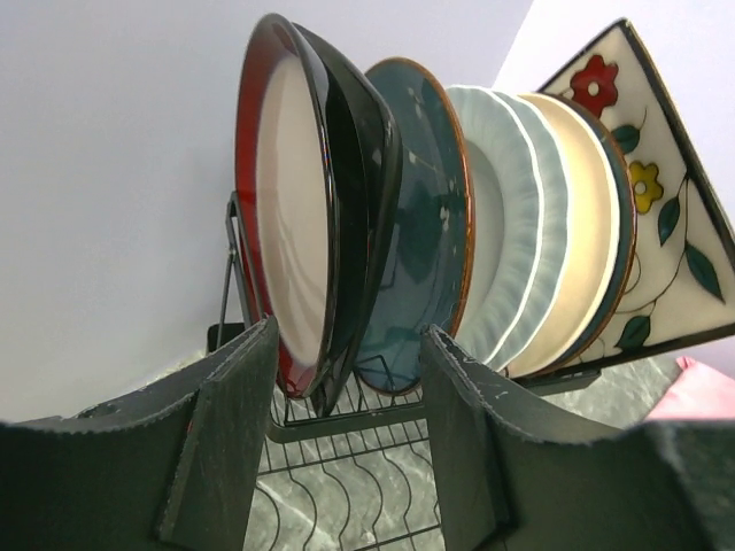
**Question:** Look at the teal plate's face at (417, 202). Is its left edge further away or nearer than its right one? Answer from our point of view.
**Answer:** Further away

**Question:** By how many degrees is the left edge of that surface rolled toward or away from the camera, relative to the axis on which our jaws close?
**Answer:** 62° away

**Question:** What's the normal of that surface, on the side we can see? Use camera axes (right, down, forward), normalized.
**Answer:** [-0.89, 0.03, -0.46]

